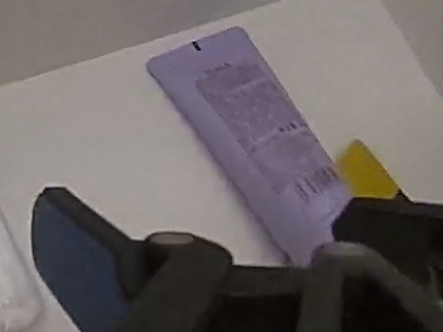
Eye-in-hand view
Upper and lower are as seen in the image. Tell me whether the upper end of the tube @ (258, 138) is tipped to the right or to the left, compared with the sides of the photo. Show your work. Ends: upper (184, 32); lower (326, 246)
Result: Left
